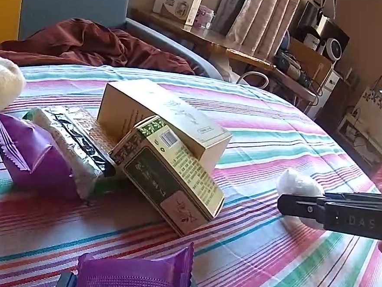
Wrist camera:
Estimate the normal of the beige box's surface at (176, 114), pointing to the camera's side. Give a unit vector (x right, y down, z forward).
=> x=0.40, y=-0.79, z=-0.46
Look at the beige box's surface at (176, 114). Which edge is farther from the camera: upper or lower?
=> upper
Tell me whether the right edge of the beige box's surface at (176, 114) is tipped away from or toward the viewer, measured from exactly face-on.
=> away
